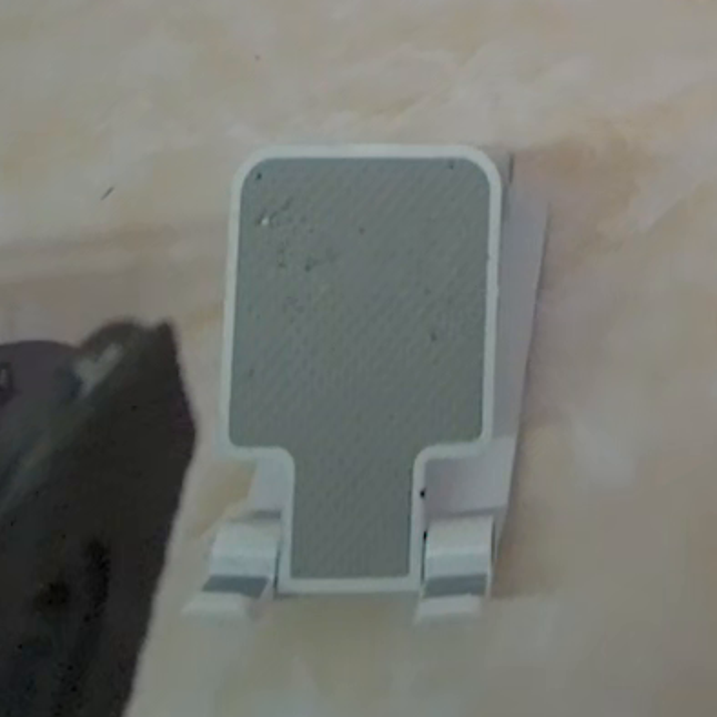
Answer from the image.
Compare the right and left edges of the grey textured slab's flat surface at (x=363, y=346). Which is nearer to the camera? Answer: right
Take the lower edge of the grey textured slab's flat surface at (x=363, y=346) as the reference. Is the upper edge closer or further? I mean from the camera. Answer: closer
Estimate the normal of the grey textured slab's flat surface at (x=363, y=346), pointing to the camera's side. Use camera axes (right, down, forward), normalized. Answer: x=-0.24, y=0.35, z=-0.91
